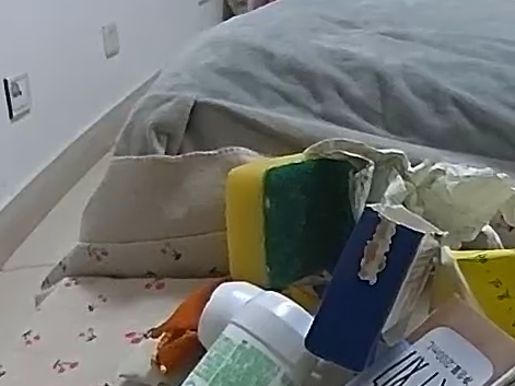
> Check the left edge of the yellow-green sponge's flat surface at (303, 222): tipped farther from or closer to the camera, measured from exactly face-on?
closer
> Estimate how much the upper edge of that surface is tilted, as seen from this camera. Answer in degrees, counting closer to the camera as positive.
7
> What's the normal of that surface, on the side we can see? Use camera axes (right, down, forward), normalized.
[0.56, 0.06, -0.82]
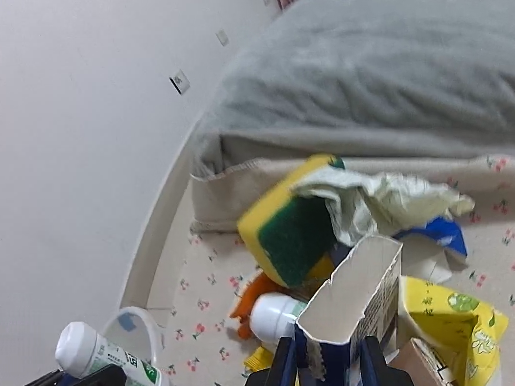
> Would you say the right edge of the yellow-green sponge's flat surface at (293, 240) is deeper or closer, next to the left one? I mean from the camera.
deeper
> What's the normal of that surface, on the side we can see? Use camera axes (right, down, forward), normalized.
[0.41, 0.24, -0.88]
